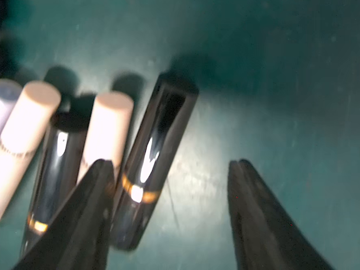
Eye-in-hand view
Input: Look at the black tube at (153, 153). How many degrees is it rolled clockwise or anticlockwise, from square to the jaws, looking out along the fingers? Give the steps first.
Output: Ends: upper (180, 77); lower (118, 248)
Axis, lower to upper (right, down, forward): [0.37, -0.83, -0.42]
Fingers: [-0.04, -0.74, 0.67]
Result: 21° clockwise
